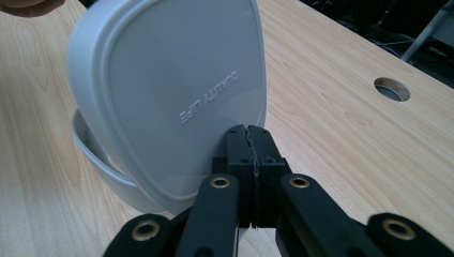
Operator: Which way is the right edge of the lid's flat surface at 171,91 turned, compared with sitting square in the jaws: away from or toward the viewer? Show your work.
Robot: Normal (right, down, forward): (0.76, 0.23, -0.60)
Line between the fingertips: (1.00, 0.01, 0.01)
Result: Away from the viewer
